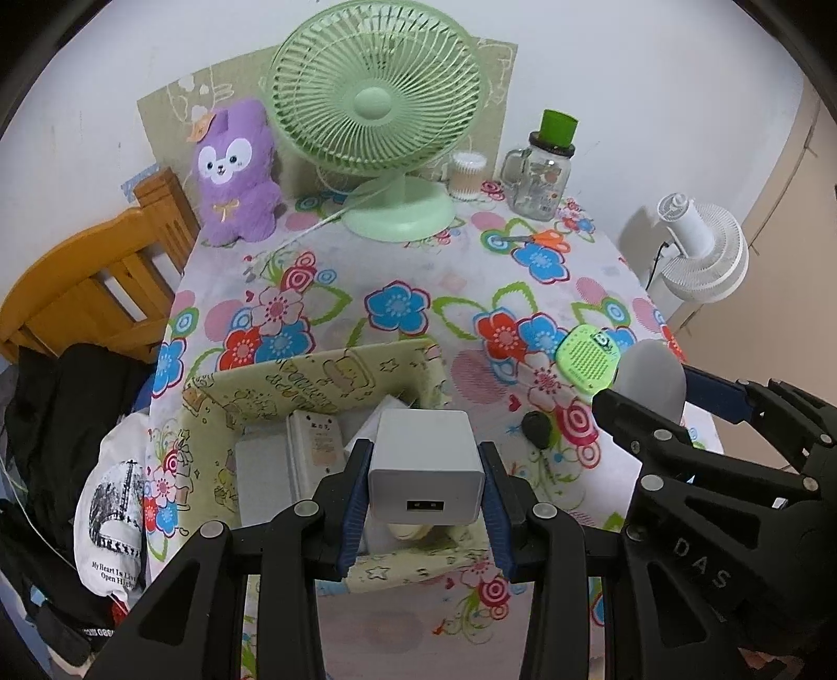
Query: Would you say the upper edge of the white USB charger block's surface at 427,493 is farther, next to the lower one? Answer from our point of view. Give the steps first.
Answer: Normal (right, down, forward): x=0.01, y=0.19, z=-0.98
Result: nope
